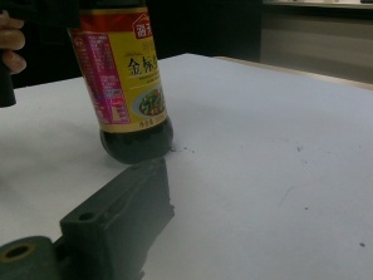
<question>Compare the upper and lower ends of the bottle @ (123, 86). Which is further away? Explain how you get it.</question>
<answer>Ends: lower (140, 161); upper (104, 0)
Axis, upper to lower (right, down, forward): [0.11, 0.90, 0.43]
Result: lower</answer>
